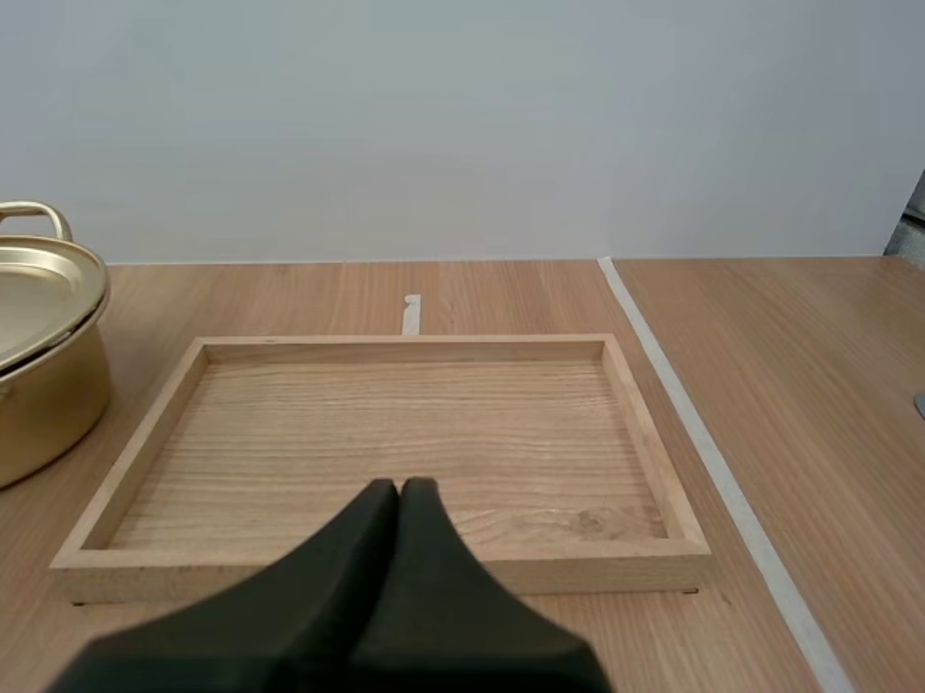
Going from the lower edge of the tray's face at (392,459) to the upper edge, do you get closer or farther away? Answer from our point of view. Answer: Farther away.
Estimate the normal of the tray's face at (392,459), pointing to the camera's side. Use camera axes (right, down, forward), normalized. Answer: [0.01, -0.82, -0.58]
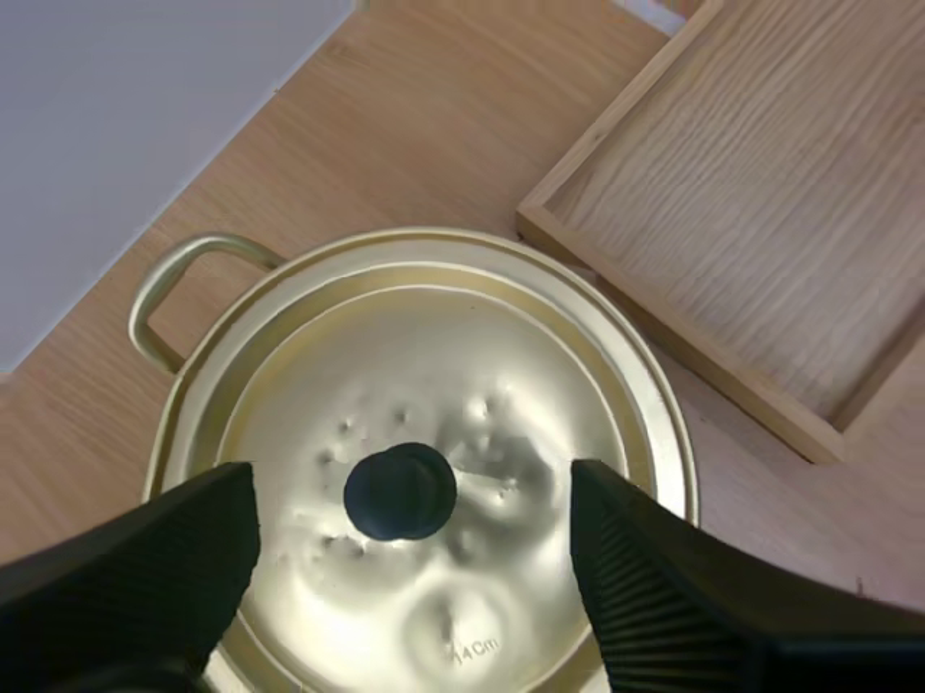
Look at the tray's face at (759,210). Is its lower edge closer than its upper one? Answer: Yes.
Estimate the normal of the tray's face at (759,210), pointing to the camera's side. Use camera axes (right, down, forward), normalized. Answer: [-0.13, -0.18, -0.97]
